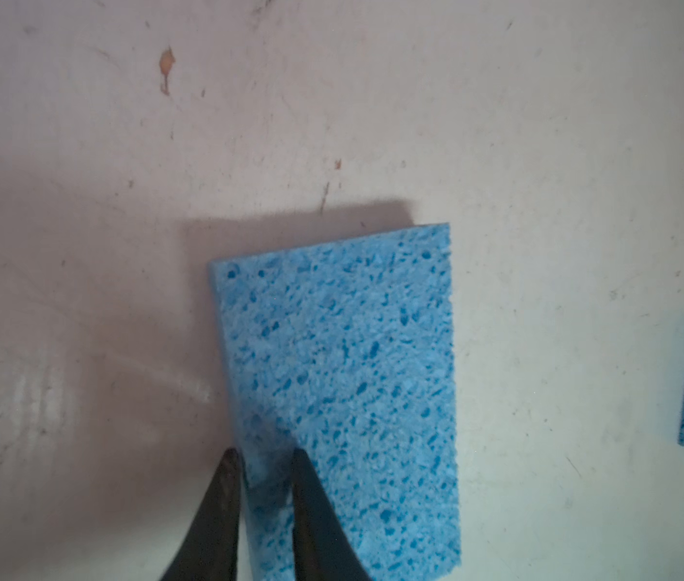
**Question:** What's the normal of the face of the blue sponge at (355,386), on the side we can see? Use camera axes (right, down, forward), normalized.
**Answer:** (0.52, 0.13, -0.85)

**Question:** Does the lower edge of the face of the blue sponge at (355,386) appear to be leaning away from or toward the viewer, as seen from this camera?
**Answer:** Away.

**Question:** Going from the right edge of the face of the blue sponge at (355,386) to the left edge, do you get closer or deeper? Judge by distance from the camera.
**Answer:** Closer.

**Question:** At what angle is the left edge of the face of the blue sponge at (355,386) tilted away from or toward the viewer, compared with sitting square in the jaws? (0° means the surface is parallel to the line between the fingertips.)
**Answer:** Toward by 17 degrees.

